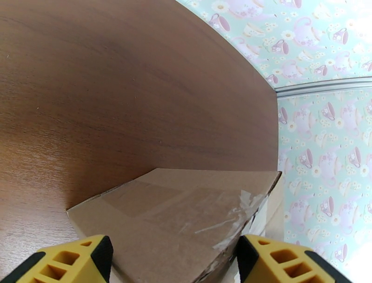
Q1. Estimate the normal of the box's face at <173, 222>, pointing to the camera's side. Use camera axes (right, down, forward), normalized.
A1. [-0.25, -0.95, -0.16]

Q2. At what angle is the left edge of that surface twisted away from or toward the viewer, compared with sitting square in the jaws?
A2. 16° away.

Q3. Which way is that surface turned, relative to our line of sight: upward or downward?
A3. Up.

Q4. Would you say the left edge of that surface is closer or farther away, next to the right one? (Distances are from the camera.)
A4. Farther away.

